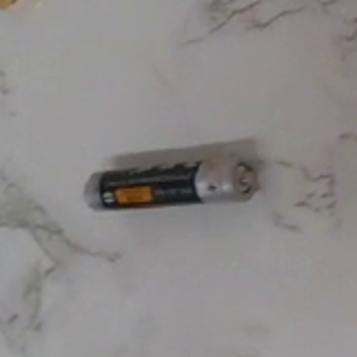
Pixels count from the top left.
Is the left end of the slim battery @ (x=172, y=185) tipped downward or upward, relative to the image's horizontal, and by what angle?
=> downward by 6°
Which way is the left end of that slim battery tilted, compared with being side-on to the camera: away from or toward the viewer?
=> away from the viewer
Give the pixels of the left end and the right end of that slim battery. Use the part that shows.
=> (x=85, y=195) and (x=257, y=176)
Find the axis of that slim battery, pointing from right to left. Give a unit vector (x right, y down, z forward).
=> x=-0.81, y=0.10, z=0.58
